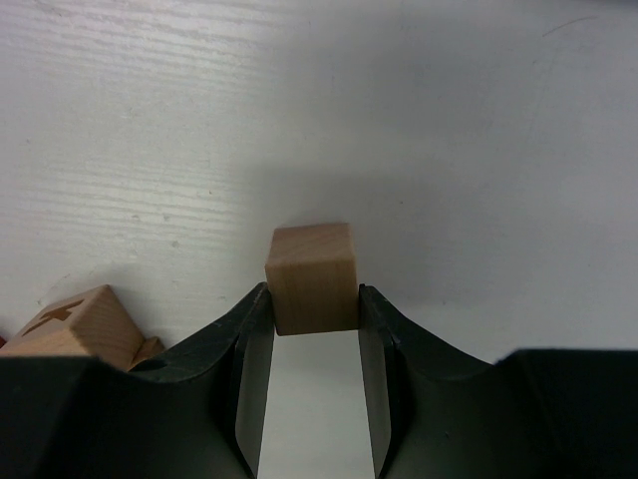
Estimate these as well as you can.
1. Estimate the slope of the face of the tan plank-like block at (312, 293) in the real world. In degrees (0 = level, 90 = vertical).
5°
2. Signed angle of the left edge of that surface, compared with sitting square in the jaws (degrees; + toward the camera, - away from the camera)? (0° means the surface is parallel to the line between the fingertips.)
-1
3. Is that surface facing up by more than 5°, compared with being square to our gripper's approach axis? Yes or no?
yes
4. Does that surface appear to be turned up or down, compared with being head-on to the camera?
down
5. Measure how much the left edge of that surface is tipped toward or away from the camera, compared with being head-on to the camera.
away by 2°
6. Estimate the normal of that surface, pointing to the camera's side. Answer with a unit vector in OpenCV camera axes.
[-0.02, 0.42, -0.91]
